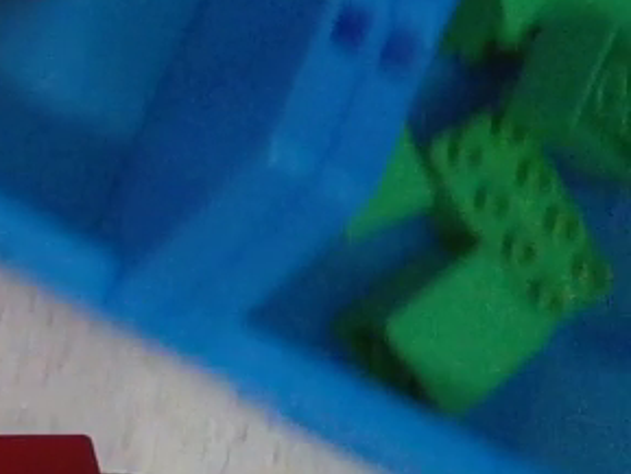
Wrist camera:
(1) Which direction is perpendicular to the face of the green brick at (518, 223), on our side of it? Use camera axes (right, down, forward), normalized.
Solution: x=0.47, y=-0.08, z=-0.88
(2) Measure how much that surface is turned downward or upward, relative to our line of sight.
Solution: 7° up
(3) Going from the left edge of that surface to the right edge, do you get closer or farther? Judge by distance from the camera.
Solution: Farther
